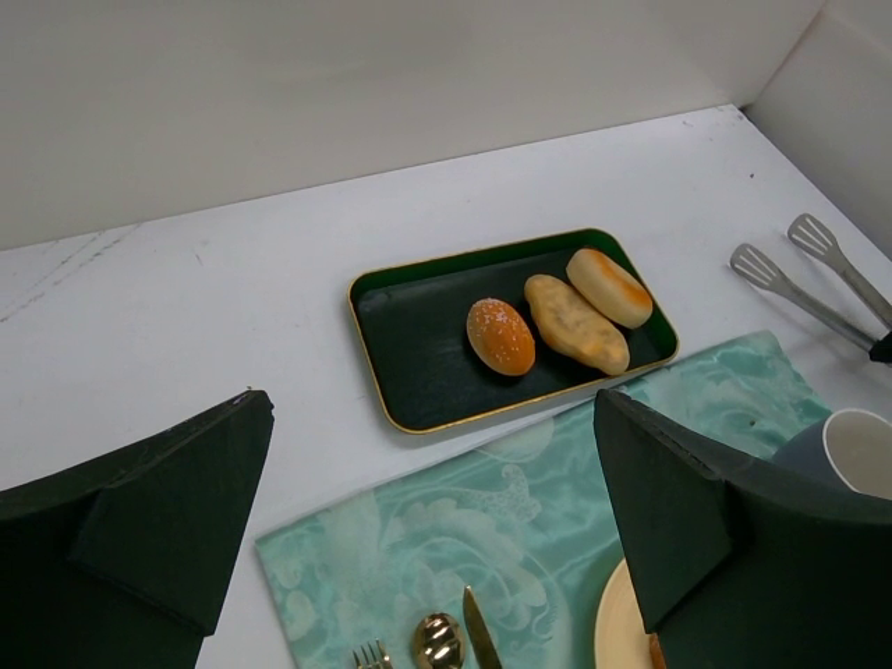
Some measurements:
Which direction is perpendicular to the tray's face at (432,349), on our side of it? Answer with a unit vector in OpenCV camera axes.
(0.12, -0.53, -0.84)
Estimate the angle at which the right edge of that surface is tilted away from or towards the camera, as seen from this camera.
away from the camera by 7 deg
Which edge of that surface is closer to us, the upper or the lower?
the lower edge
